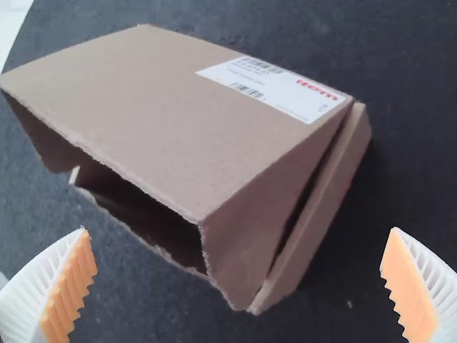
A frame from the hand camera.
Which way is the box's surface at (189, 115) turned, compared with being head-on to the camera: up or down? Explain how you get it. Normal (right, down, forward): [0.08, -0.77, -0.64]
Result: up
